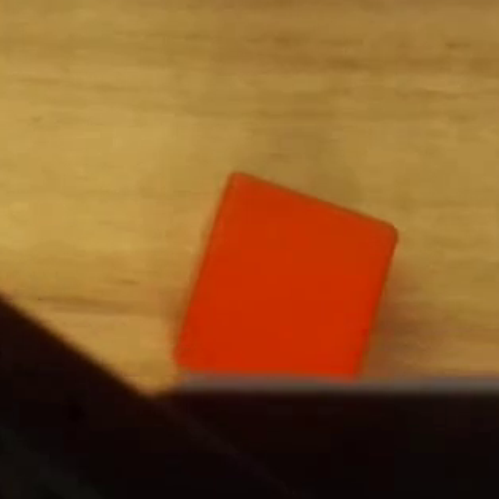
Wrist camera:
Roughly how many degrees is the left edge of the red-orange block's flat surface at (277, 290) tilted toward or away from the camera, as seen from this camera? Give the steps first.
Normal (right, down, forward): [0.05, -0.06, -1.00]
Result: toward by 4°

